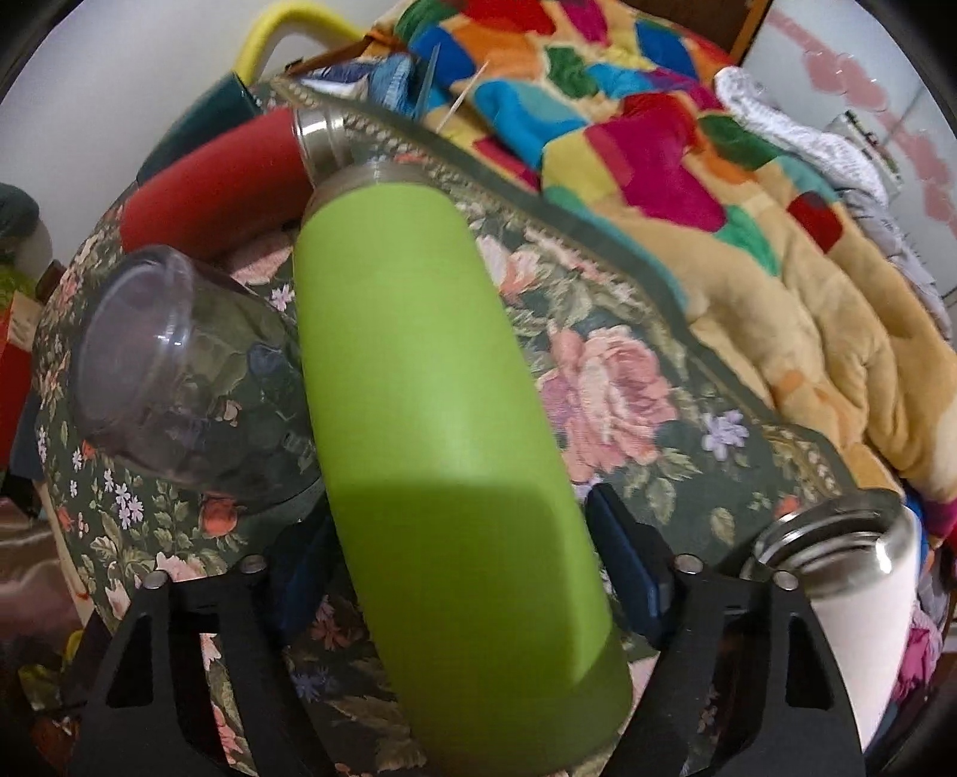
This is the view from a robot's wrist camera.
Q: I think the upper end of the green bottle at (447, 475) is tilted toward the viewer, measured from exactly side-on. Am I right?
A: nope
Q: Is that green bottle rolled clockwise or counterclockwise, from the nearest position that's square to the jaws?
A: CCW
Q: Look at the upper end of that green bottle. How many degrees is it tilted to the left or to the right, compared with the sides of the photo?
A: 18° left
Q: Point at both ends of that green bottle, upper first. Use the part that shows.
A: (357, 165) and (557, 770)
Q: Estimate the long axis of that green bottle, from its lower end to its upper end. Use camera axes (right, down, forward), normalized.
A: (-0.32, -0.91, 0.27)
